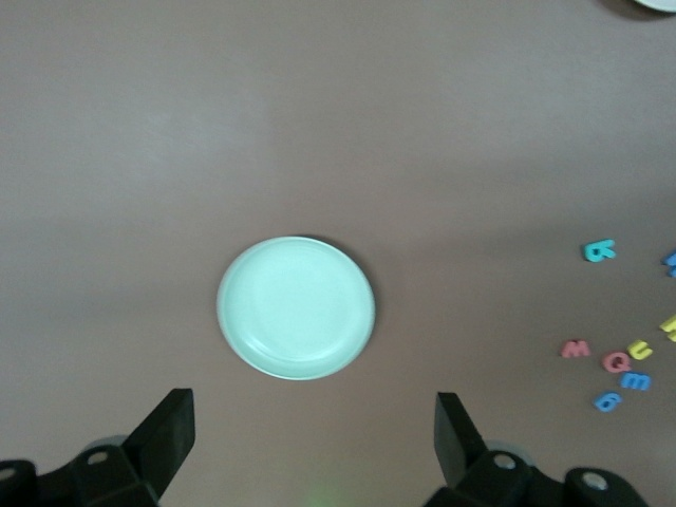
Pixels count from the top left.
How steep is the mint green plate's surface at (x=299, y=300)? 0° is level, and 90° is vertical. 0 degrees.
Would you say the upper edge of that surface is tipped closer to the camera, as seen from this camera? Yes.
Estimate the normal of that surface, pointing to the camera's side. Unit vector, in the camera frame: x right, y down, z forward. x=-0.01, y=0.25, z=-0.97
